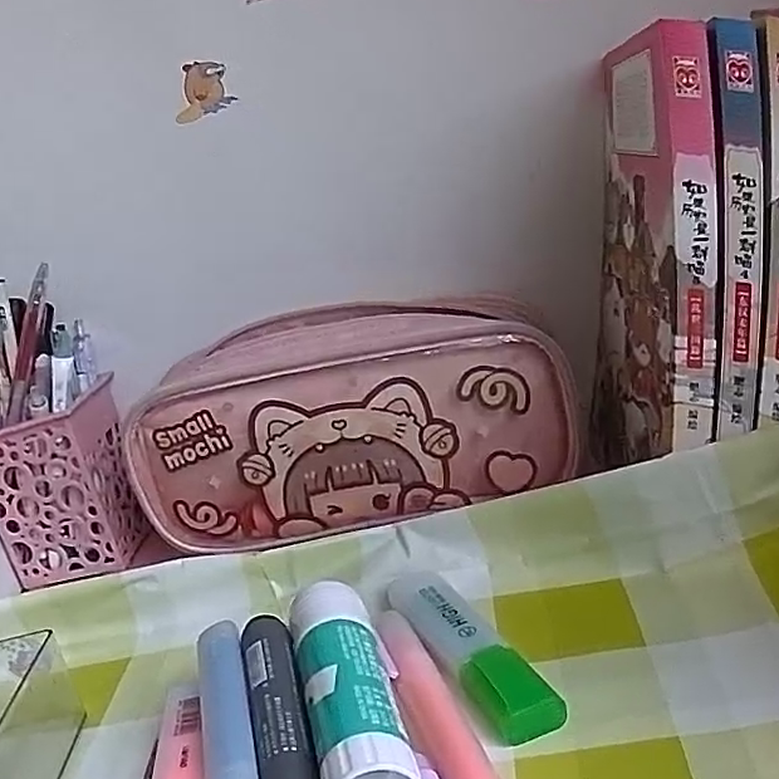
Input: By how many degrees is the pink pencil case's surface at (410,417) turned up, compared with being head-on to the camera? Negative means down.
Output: -14
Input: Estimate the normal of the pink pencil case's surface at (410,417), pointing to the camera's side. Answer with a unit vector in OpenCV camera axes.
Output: [0.05, 0.21, -0.98]
